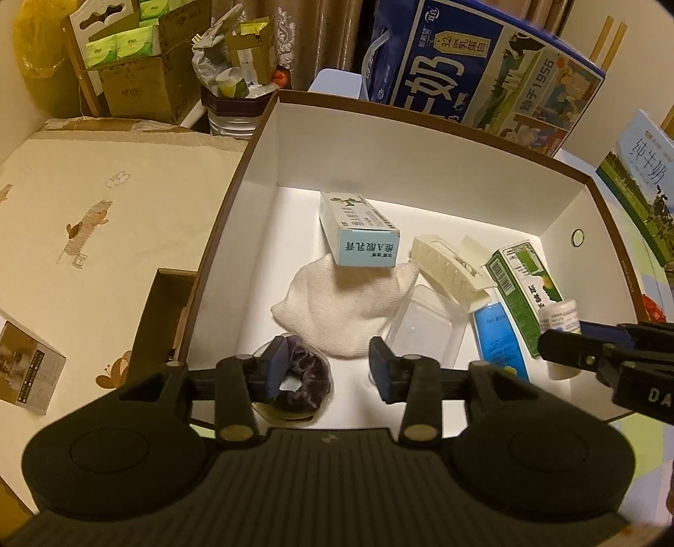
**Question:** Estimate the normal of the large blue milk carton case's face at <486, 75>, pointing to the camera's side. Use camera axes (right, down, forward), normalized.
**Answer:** [0.13, 0.88, -0.46]

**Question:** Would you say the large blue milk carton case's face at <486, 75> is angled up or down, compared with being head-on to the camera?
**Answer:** Down.

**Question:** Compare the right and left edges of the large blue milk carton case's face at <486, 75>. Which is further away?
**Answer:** Right.

